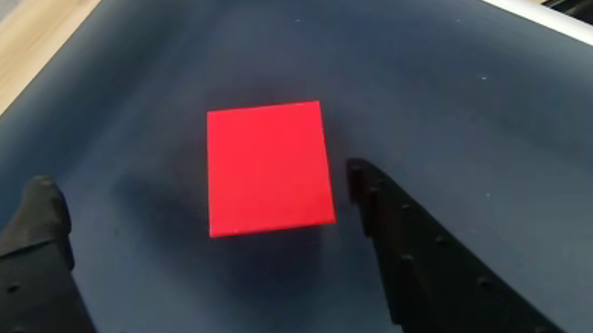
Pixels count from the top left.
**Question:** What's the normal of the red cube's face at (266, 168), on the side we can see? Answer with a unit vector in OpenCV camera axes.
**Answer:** x=-0.01, y=-0.11, z=-0.99

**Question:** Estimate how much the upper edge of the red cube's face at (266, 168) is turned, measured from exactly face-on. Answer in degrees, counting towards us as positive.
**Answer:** -6

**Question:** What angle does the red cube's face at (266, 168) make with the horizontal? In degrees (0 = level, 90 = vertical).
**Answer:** 1 deg.

